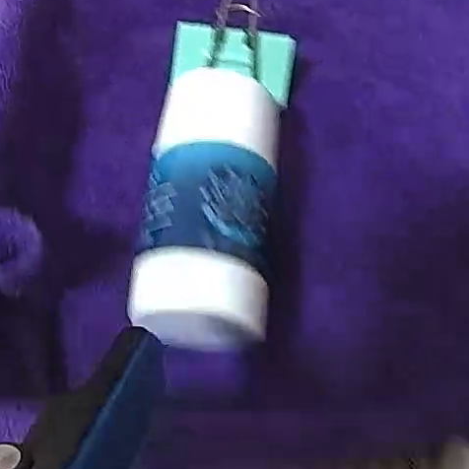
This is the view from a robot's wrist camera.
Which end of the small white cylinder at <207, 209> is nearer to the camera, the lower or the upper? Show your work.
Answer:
Ends: lower <190, 349>; upper <228, 69>
Axis, upper to lower (right, down, forward): x=-0.10, y=0.90, z=-0.42
Result: lower
